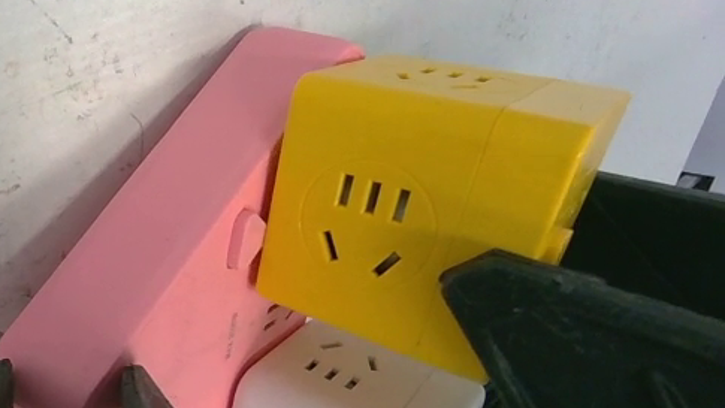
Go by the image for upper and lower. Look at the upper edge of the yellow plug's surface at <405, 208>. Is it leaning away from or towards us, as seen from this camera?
towards
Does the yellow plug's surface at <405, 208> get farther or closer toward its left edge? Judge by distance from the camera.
farther
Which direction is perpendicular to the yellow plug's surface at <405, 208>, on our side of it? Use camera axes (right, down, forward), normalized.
x=-0.39, y=0.20, z=-0.90
